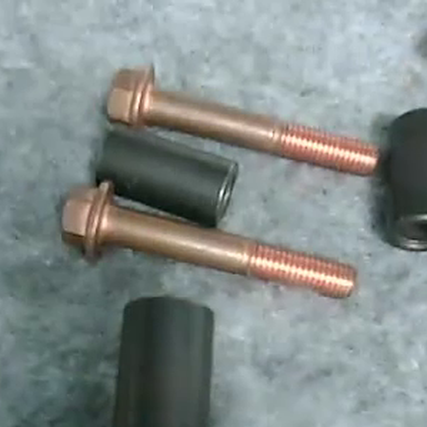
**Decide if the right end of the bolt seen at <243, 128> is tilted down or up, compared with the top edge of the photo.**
Down.

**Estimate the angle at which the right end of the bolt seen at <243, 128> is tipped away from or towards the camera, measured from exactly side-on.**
1° away.

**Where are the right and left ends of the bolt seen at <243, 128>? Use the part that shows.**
<377, 163> and <108, 93>

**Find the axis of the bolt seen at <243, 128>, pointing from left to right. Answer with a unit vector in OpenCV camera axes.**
[0.97, 0.25, 0.01]

